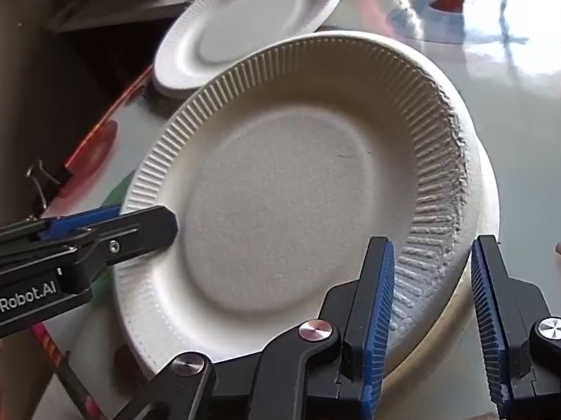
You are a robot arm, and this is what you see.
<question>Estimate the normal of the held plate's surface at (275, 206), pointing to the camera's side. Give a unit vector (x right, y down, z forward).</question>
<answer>[-0.52, -0.41, -0.75]</answer>
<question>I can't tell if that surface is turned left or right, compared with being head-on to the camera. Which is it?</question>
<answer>left</answer>
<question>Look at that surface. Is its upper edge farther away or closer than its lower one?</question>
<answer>farther away</answer>
